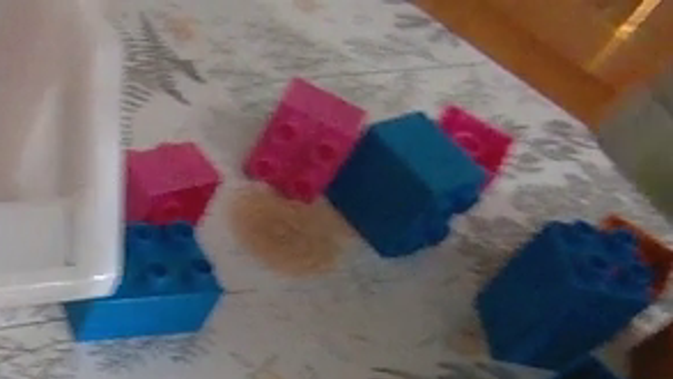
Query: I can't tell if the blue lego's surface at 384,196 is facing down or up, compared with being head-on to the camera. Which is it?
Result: down
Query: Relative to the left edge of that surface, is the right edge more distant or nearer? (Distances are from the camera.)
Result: nearer
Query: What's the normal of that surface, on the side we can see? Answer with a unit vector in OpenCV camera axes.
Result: (-0.59, 0.16, -0.79)
